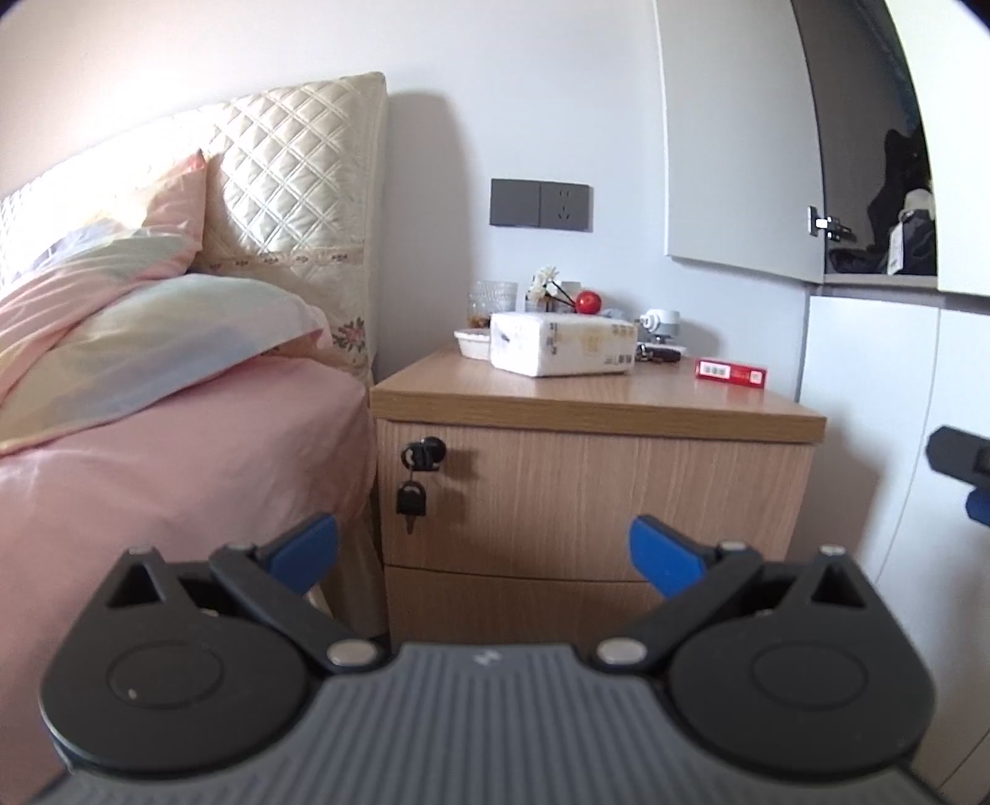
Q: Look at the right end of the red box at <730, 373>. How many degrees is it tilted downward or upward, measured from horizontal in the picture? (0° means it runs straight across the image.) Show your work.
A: Ends: right <765, 380>; left <695, 367>
Result: Down by 10 degrees
